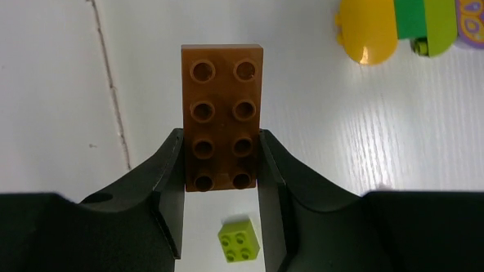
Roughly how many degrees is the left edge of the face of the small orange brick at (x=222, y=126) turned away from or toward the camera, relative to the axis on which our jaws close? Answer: 4 deg toward
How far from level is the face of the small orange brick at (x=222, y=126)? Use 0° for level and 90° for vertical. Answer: 23 deg
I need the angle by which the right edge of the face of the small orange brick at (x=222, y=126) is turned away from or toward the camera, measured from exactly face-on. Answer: 4 deg away
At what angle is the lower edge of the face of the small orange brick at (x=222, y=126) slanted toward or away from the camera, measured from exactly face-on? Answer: 21 deg away
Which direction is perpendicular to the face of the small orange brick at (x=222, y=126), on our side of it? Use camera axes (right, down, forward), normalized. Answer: x=0.12, y=0.38, z=-0.91
